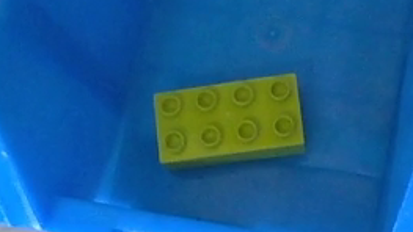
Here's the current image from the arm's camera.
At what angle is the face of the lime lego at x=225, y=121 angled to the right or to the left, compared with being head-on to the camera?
left by 10°
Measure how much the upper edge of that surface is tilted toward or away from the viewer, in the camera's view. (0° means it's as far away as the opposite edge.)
away by 15°
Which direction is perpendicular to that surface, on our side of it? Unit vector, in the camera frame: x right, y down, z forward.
(-0.19, -0.27, -0.95)
